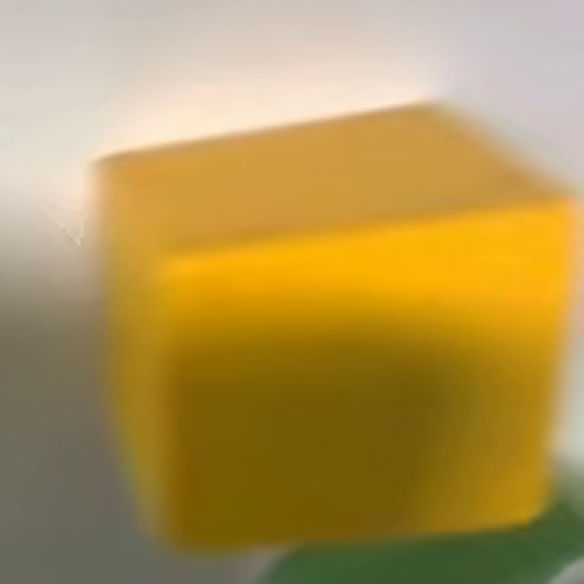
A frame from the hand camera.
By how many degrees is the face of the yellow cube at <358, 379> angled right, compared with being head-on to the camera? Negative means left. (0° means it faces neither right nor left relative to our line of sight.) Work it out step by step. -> Normal (right, down, forward): x=0.24, y=0.37, z=-0.90
Result: 17
